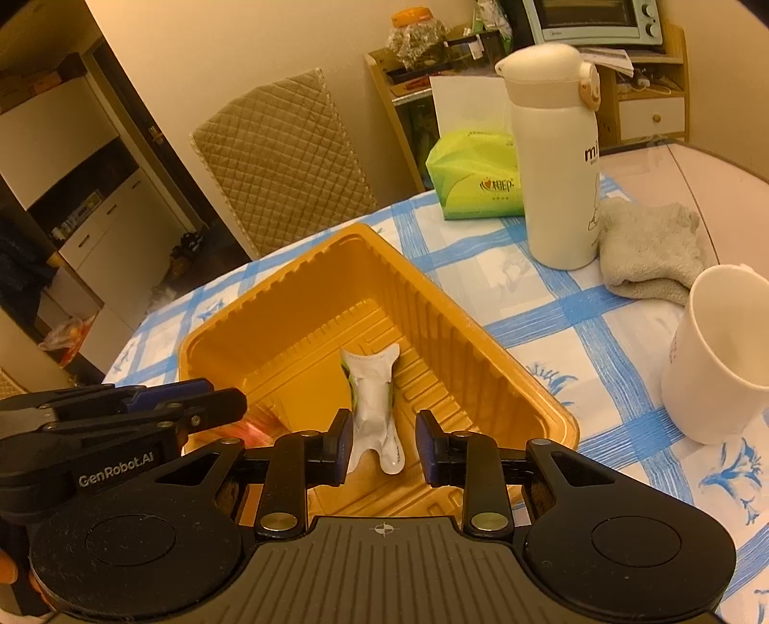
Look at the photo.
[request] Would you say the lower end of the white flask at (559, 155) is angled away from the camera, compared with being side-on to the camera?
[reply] yes
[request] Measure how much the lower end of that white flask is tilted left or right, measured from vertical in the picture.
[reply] right by 3 degrees
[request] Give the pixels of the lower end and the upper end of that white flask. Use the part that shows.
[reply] (558, 269) and (547, 43)
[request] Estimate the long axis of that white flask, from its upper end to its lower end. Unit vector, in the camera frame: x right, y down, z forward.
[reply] x=0.29, y=0.65, z=0.70
